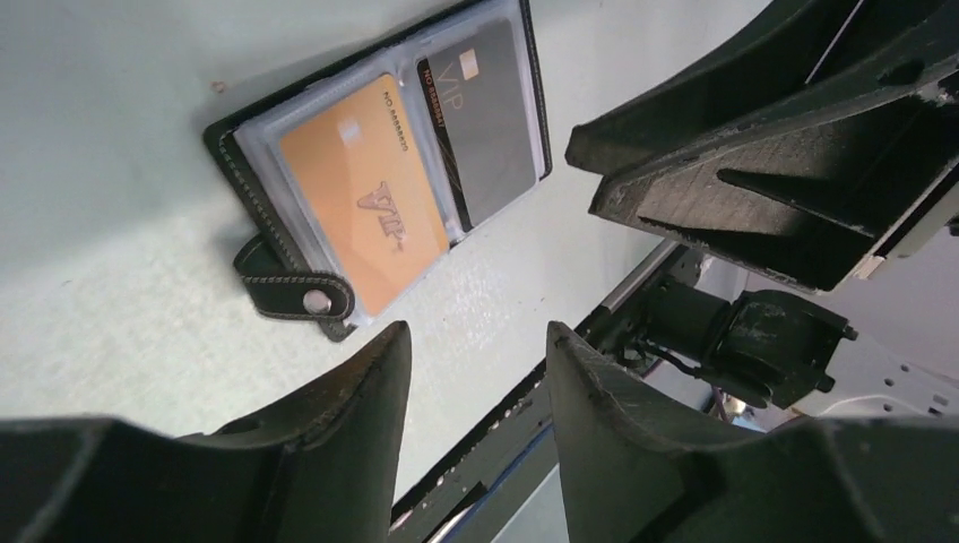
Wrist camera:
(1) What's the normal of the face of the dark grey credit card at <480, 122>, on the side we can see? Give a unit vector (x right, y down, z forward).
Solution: [0.68, 0.34, -0.65]
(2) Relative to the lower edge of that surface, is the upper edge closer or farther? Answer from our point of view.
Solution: closer
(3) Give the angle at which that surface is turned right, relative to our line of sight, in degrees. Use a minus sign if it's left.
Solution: 43
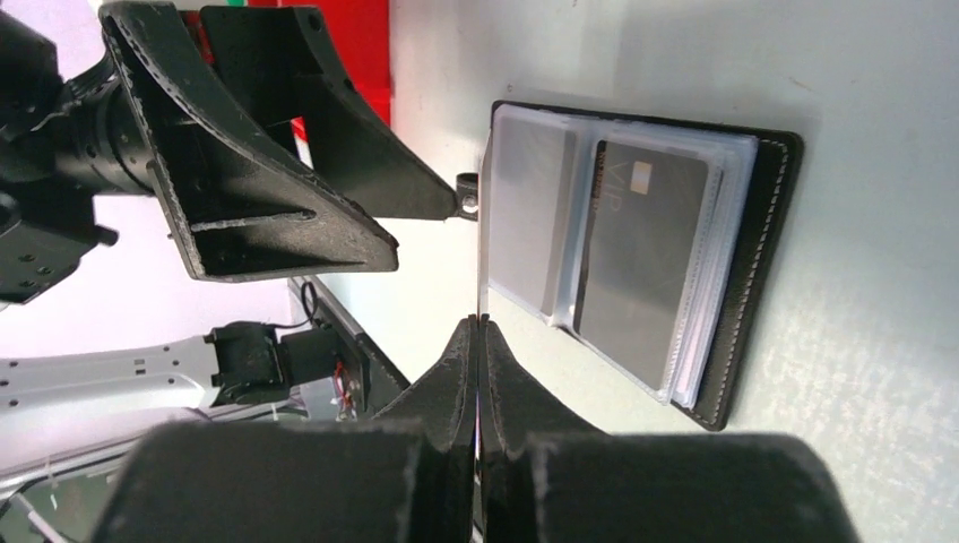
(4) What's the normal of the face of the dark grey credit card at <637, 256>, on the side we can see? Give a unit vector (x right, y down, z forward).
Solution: [-0.86, 0.13, -0.49]
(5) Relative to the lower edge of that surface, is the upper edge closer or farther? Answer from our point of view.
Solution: closer
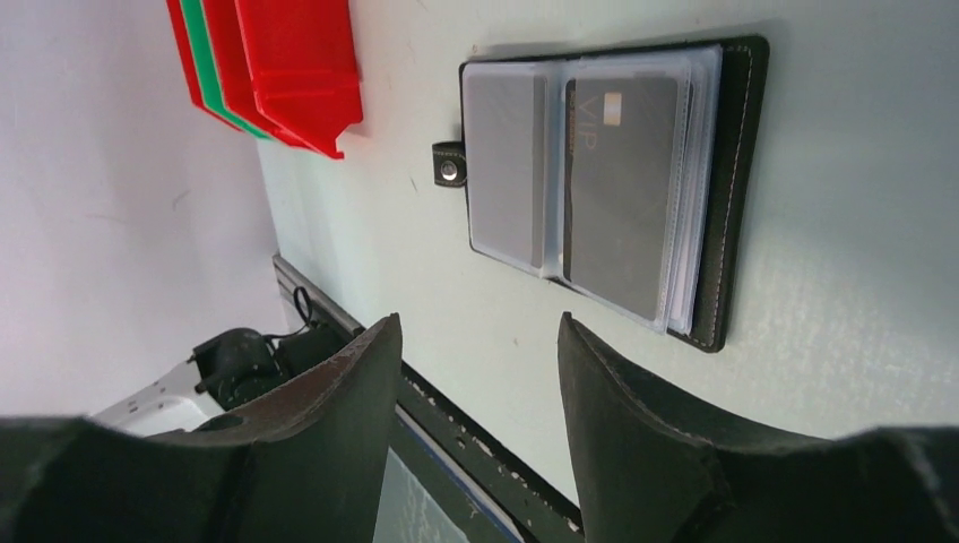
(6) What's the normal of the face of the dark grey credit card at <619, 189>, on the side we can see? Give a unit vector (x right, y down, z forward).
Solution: [-0.83, 0.24, -0.49]
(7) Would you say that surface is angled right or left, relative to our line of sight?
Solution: left
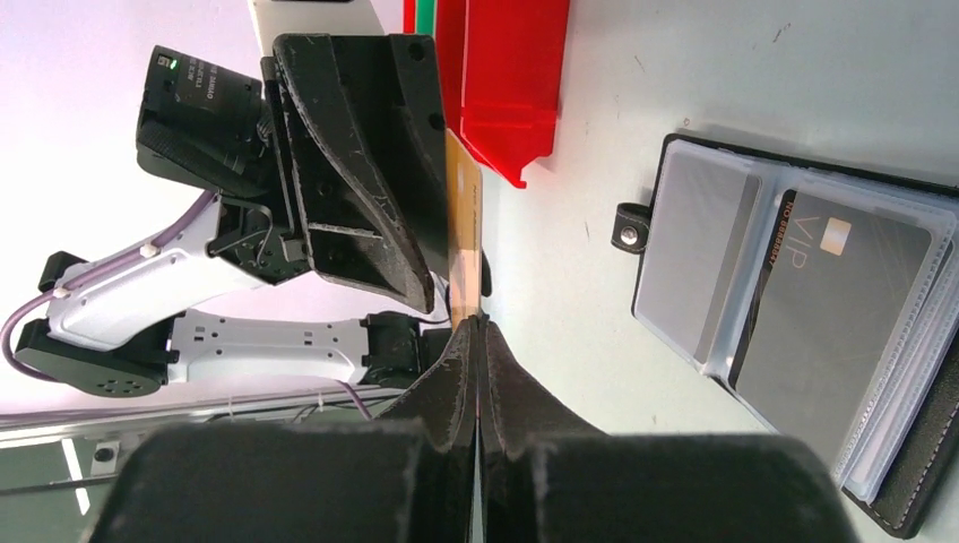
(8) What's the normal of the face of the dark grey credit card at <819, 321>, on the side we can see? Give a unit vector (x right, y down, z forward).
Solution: [-0.97, 0.01, -0.23]
